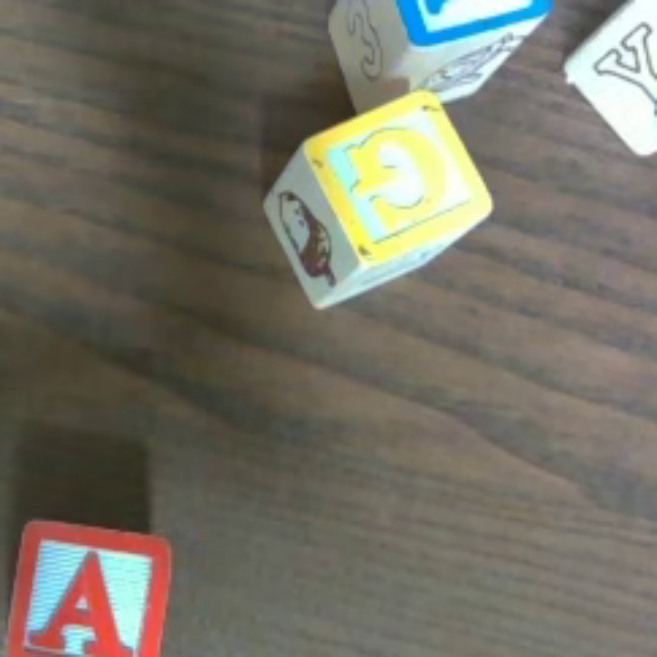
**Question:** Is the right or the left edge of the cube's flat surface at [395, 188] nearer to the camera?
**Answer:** Left.

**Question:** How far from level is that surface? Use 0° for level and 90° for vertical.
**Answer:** 1°.

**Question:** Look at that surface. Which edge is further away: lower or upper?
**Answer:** Upper.

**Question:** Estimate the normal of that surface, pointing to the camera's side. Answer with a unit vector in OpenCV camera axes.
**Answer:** [0.32, -0.25, -0.91]

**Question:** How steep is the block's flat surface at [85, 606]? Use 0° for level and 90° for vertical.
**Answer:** 0°.

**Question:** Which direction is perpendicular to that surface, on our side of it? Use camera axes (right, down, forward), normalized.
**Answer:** [0.32, -0.27, -0.91]

